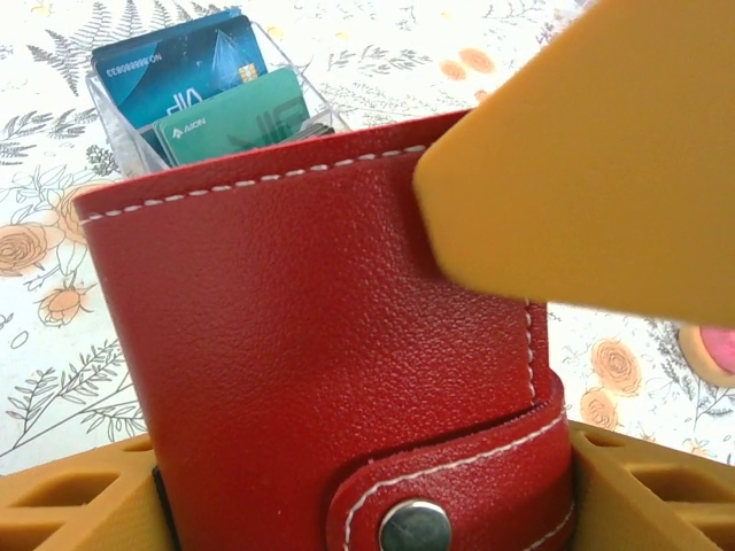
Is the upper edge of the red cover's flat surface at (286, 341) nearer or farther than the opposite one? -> nearer
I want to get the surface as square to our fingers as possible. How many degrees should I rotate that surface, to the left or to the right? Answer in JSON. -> {"turn": "left", "degrees": 6}
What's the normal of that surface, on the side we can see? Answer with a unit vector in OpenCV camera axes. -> (0.09, 0.13, -0.99)
